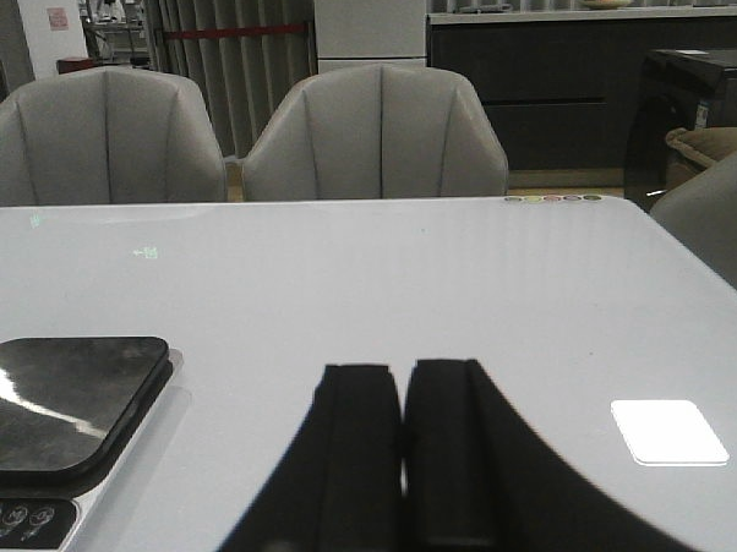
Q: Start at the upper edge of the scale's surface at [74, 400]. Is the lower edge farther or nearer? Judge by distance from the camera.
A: Nearer
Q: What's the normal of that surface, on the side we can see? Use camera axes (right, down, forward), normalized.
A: [-0.04, -0.90, -0.43]
